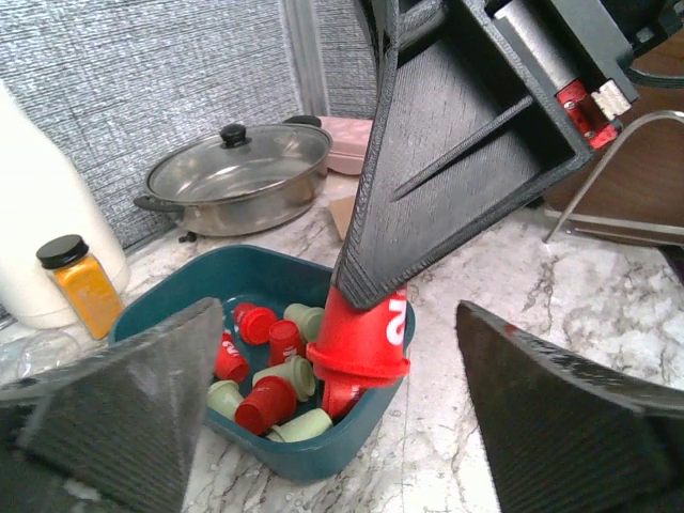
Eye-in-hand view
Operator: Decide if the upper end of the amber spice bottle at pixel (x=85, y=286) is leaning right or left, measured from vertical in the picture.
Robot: Left.
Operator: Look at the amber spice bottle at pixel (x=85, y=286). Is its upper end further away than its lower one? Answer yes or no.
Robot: No.
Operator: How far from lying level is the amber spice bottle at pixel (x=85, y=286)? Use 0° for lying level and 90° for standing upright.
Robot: 85°.
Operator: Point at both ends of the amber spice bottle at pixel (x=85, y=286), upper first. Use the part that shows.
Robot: (x=54, y=239) and (x=115, y=330)
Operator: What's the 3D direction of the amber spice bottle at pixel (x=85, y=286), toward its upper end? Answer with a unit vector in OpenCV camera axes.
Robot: [-0.20, -0.82, -0.53]
